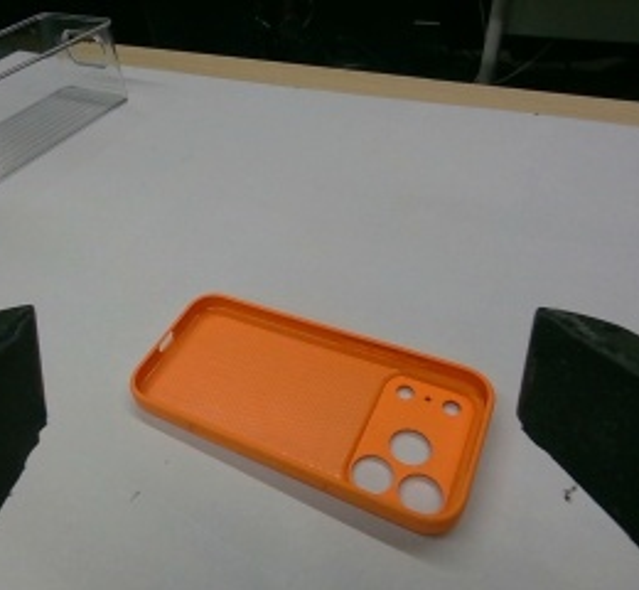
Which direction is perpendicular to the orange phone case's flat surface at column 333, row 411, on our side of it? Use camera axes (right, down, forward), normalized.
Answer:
(-0.02, -0.71, -0.70)
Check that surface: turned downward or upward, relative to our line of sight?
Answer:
Up
